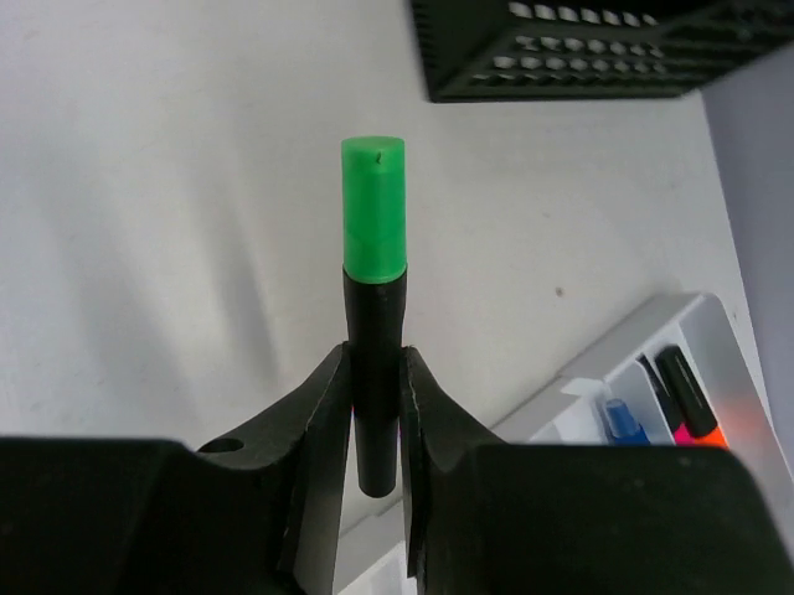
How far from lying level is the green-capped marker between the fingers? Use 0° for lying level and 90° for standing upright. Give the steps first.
Ends: lower (378,496); upper (371,137)
Axis, upper to lower (right, down, forward): [-0.01, 0.86, 0.52]
Up: [0.40, -0.09, -0.91]
Result: 34 deg.
